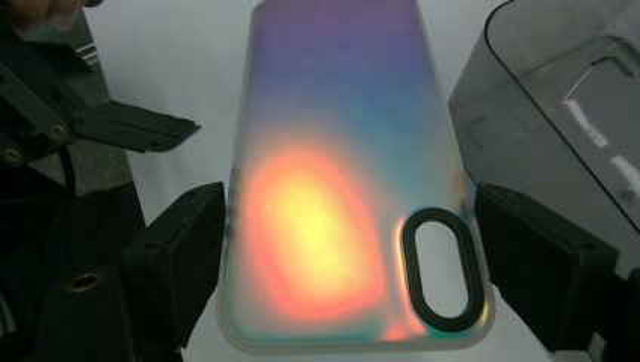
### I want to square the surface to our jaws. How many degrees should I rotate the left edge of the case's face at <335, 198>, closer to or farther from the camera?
Turn it 1° closer to the camera

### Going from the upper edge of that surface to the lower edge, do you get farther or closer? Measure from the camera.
Closer

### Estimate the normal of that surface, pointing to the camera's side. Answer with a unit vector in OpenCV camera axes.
x=-0.02, y=-0.49, z=-0.87

